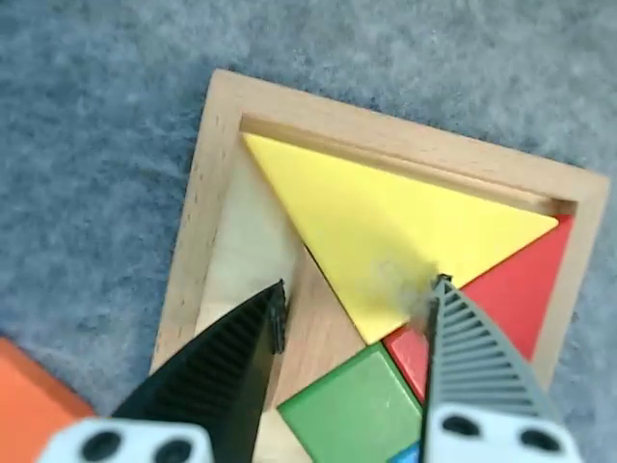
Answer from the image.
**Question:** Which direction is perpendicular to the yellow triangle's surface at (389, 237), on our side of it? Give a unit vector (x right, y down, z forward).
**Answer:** [0.15, 0.13, -0.98]

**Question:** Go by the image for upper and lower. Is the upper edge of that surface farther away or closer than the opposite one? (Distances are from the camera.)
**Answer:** closer

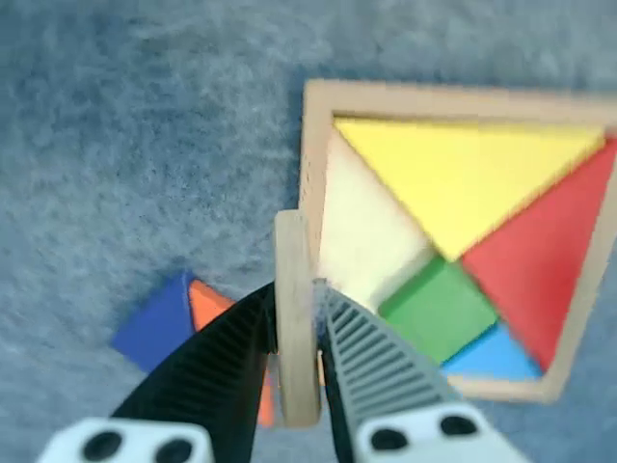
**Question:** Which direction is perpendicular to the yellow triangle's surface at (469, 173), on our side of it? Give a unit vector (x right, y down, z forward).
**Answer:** [0.00, 0.31, -0.95]

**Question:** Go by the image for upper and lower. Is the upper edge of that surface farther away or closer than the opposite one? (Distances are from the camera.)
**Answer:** closer

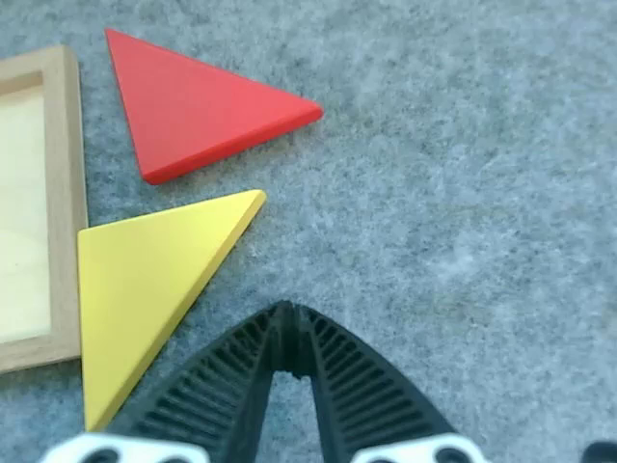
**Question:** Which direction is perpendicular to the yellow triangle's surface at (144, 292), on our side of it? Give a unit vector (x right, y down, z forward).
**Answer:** [-0.19, -0.20, -0.96]

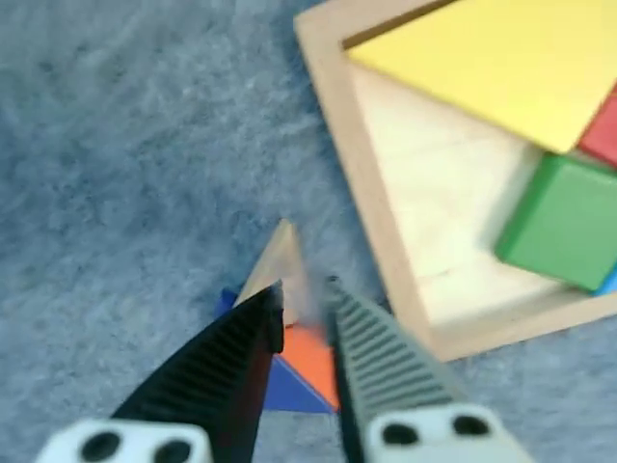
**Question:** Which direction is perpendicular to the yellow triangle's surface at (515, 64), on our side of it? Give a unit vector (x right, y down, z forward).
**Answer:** [-0.04, 0.40, -0.91]

